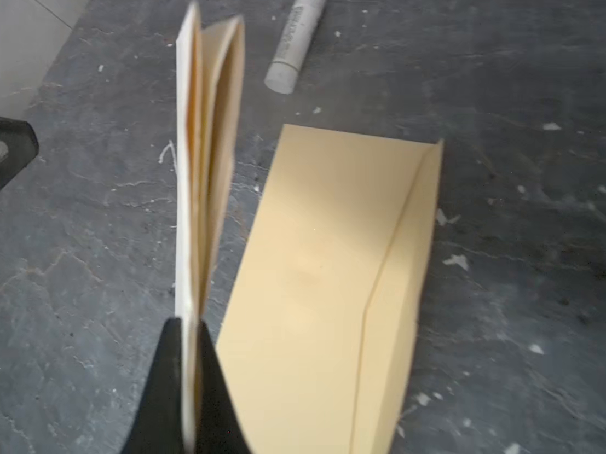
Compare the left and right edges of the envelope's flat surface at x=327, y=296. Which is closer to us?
Right.
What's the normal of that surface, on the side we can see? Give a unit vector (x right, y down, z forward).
(-0.33, -0.21, -0.92)
